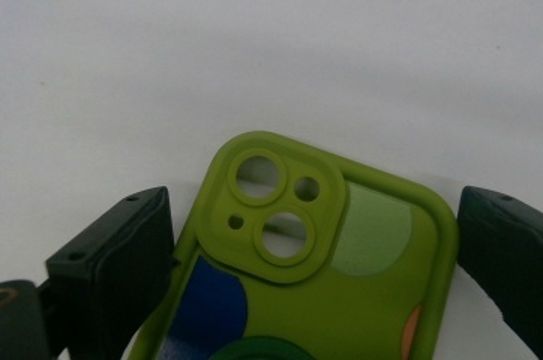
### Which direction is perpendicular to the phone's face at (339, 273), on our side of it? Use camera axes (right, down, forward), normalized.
[0.00, -0.22, -0.98]

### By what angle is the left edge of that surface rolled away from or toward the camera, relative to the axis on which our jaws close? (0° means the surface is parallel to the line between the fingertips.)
toward by 2 deg

